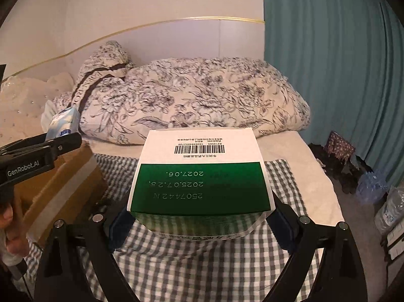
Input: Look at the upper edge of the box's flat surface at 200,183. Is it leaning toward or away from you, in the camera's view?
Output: Away
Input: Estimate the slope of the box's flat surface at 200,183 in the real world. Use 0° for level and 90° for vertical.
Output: 12 deg
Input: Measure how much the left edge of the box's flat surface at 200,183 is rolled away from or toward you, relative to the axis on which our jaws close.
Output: 1 deg away
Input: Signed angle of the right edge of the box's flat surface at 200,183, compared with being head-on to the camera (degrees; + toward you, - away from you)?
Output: 1
